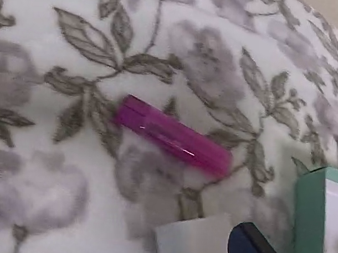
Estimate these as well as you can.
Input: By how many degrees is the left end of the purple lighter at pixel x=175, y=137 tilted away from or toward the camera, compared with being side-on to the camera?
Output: toward by 20°
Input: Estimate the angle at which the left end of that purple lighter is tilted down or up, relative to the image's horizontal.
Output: up by 31°
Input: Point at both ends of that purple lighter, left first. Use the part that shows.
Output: x=120, y=105 and x=229, y=170
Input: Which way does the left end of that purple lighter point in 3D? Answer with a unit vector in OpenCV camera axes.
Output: (-0.82, -0.49, -0.31)
